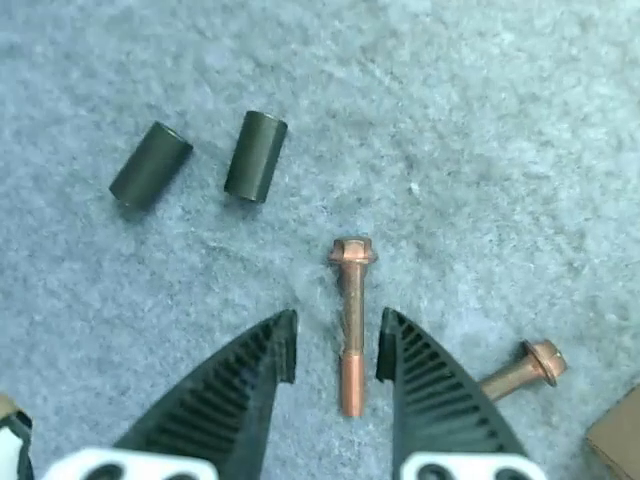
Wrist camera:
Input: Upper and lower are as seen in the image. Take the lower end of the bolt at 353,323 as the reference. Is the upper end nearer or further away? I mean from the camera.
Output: nearer
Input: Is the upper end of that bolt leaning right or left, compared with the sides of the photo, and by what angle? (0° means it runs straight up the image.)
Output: 0°
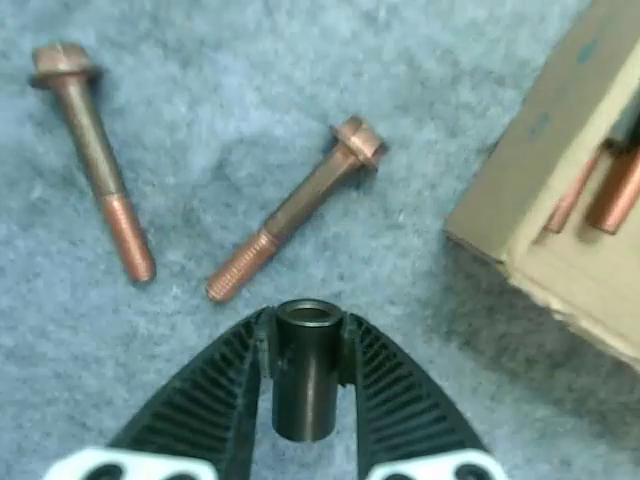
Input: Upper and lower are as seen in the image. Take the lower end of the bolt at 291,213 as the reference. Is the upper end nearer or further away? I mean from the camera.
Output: nearer
